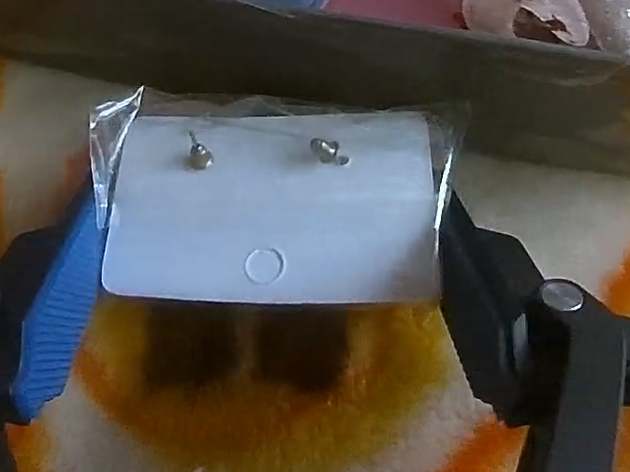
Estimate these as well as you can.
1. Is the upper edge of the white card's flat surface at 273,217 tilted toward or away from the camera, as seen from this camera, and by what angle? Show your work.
Normal (right, down, forward): (-0.04, -0.20, -0.98)
Result: 13 deg away
